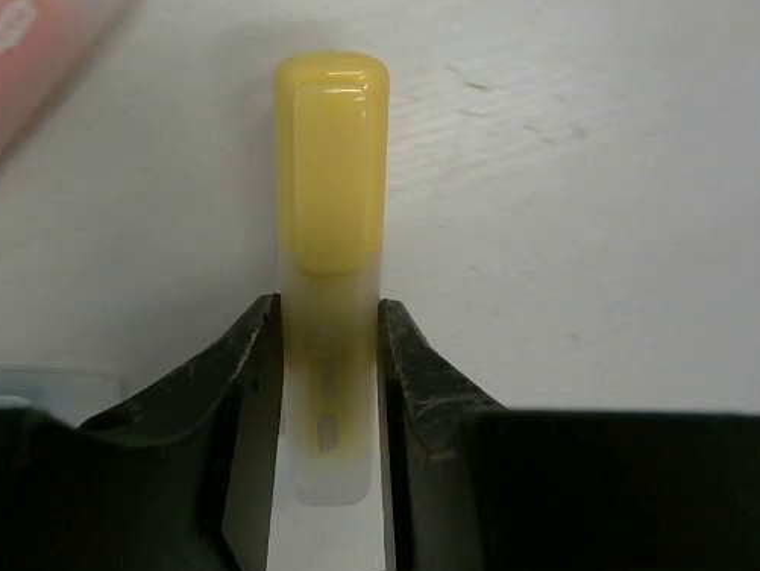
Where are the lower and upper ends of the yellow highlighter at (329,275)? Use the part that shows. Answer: (332,505) and (327,52)
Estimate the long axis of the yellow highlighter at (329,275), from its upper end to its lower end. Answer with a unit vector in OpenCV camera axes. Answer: (-0.03, 0.87, 0.50)
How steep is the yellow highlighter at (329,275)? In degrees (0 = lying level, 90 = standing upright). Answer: 5 deg.
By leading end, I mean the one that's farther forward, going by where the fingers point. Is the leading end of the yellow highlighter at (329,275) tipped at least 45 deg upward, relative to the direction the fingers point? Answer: Yes.
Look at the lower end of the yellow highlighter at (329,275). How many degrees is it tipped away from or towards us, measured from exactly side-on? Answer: 33 deg away.
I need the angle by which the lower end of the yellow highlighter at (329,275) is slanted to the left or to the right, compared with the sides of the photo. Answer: 1 deg right.
